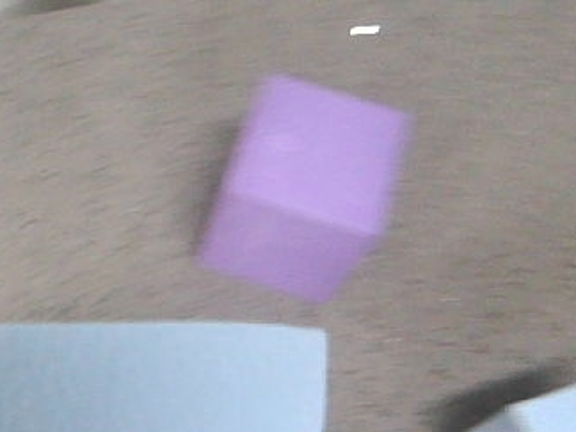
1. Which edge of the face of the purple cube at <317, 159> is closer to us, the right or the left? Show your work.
Normal (right, down, forward): (0.27, -0.50, -0.82)
Result: the left edge
